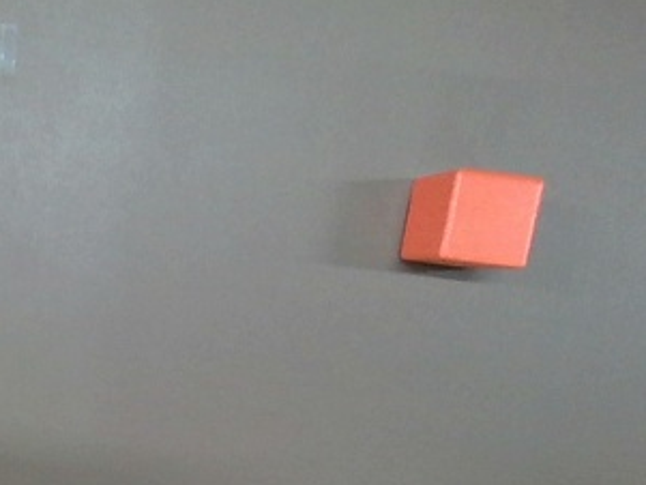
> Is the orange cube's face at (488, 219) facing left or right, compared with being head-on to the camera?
Right
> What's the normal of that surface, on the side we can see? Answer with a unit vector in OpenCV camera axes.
x=0.37, y=-0.02, z=-0.93
